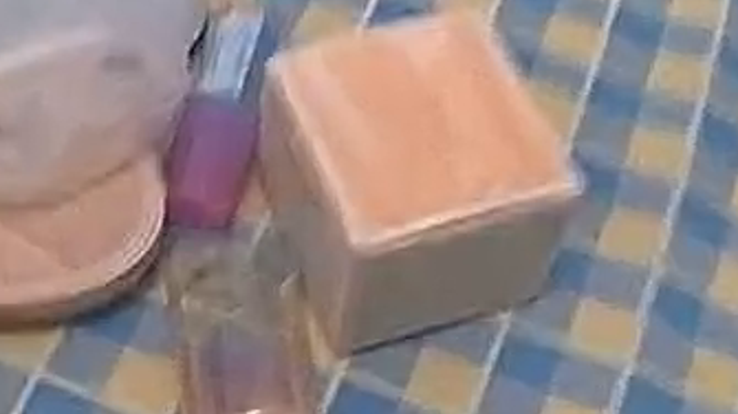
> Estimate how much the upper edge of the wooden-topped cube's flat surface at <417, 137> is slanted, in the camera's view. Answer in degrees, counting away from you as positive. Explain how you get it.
Normal (right, down, forward): x=0.10, y=-0.53, z=-0.84
Result: 35
